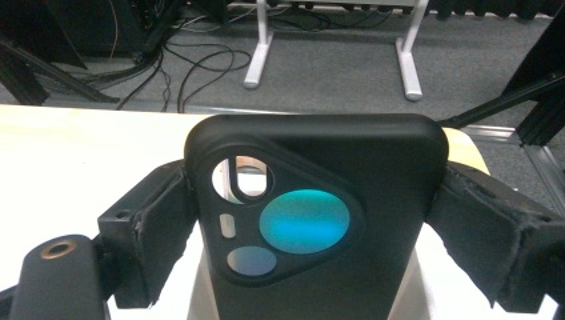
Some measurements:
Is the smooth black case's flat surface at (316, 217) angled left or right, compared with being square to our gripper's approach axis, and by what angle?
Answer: 1 degree right
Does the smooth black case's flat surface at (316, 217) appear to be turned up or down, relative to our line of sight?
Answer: down
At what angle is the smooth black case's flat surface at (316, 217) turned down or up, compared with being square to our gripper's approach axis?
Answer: 7 degrees down
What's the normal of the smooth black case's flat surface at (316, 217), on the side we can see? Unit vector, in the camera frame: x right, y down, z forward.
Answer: [0.01, 0.43, -0.90]
